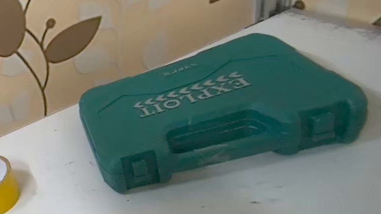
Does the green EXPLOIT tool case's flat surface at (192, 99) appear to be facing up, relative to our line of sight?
yes

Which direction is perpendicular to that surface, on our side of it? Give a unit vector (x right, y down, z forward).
(-0.08, -0.81, -0.58)

